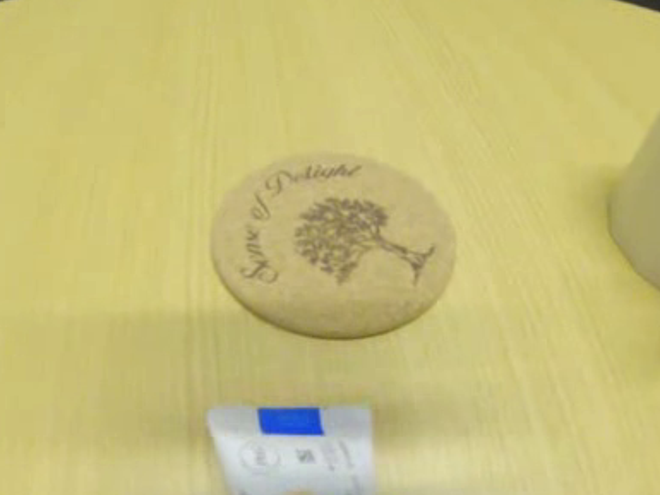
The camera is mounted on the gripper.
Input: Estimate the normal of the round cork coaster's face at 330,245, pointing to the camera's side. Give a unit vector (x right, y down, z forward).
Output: x=0.07, y=-0.63, z=-0.77
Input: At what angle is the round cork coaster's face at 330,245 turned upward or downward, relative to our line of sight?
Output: up by 39°
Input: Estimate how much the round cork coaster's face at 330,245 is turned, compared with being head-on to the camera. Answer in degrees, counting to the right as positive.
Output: 5
